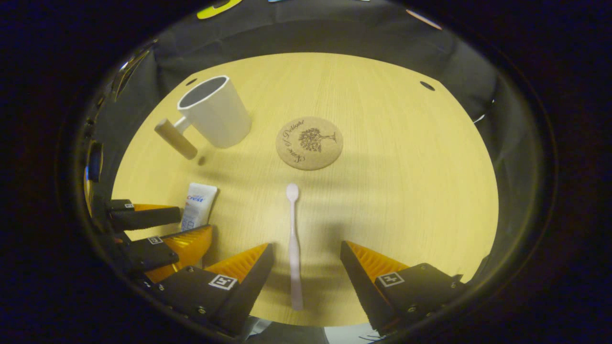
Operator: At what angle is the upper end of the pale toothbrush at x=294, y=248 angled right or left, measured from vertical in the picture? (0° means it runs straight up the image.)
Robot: 2° left
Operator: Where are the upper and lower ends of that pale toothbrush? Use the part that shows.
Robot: x=292, y=183 and x=297, y=310
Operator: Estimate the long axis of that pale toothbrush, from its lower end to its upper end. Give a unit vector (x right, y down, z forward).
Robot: (-0.04, -0.90, 0.44)
